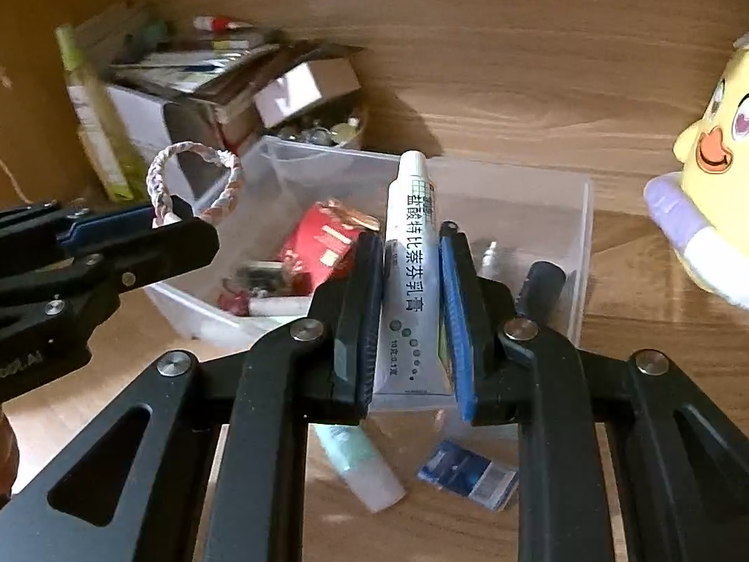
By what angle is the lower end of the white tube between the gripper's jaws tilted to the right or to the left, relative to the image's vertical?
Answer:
0 degrees
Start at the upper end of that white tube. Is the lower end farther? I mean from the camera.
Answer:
No
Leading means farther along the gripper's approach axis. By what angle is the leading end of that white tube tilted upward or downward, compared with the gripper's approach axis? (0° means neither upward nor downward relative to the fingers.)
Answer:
Upward by 30 degrees
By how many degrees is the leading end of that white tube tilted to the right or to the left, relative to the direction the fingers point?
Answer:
0 degrees
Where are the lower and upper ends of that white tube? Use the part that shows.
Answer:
(410, 408) and (410, 151)
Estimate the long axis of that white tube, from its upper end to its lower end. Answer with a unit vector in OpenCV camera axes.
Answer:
x=-0.05, y=0.89, z=-0.45
